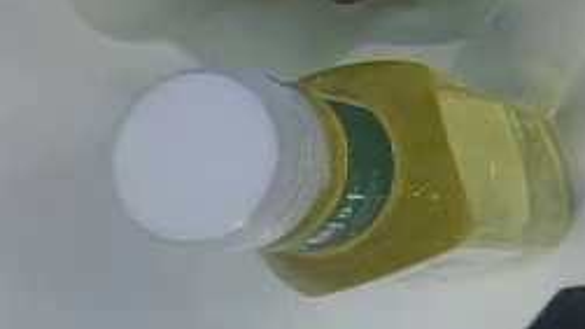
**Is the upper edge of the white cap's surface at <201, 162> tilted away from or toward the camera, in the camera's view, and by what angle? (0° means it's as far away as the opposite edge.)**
Away from the camera by 3°.

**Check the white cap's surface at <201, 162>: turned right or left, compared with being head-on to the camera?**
Left.

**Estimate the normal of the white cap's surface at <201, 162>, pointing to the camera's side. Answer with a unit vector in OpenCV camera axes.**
(-0.42, -0.04, -0.91)

